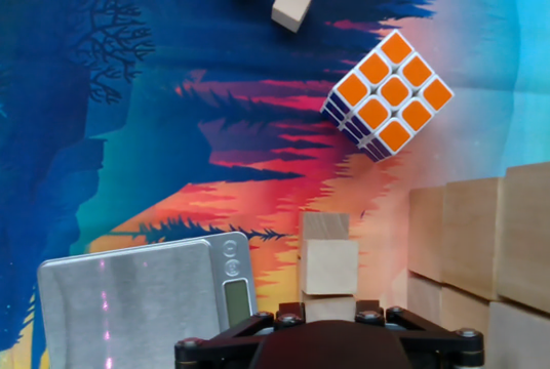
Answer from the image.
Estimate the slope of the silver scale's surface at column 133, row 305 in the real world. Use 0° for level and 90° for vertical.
1°.
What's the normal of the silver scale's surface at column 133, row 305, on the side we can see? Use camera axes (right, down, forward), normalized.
x=0.05, y=-0.06, z=-1.00
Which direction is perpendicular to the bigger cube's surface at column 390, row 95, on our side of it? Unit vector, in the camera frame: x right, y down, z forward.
x=0.04, y=-0.04, z=-1.00
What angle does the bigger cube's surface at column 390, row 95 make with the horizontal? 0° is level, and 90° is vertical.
1°.
